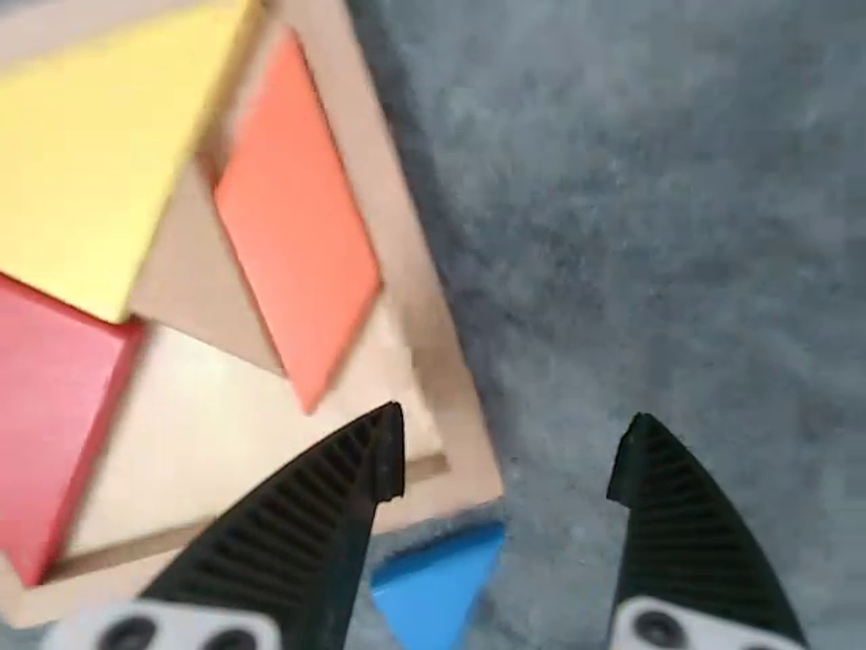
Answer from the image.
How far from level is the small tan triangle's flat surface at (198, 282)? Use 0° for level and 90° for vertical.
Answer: 1 degree
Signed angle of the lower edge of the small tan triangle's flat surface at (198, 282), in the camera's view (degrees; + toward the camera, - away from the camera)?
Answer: -14
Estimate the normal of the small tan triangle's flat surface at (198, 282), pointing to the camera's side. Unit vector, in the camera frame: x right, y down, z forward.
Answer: x=0.01, y=0.29, z=-0.96
